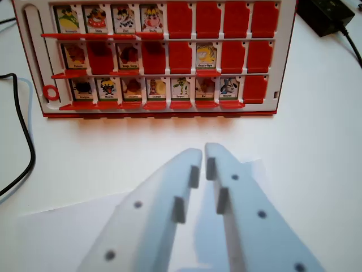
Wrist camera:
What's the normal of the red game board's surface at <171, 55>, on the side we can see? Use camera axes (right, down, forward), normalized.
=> x=0.01, y=0.46, z=-0.89
